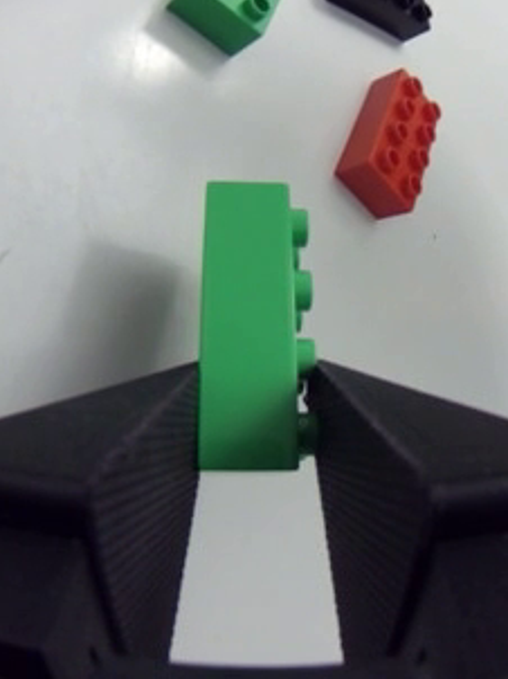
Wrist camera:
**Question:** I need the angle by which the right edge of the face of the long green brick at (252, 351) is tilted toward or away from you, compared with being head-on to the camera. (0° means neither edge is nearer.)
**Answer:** 2 degrees away

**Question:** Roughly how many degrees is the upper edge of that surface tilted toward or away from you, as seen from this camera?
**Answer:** 6 degrees away

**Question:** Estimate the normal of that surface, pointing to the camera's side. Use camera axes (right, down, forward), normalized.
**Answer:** (0.03, -0.13, -0.99)

